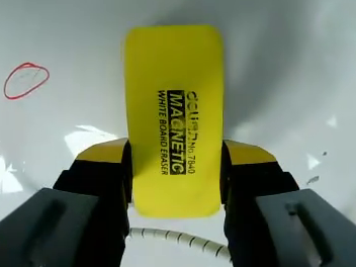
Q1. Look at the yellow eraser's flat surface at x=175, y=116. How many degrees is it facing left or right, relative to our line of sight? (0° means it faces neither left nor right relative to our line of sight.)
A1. left by 1°

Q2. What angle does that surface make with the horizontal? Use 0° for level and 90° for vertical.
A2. 7°

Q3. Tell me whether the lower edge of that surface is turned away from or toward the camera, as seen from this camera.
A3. away

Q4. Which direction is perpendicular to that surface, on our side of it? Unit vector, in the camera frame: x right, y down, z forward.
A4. (-0.01, 0.27, -0.96)

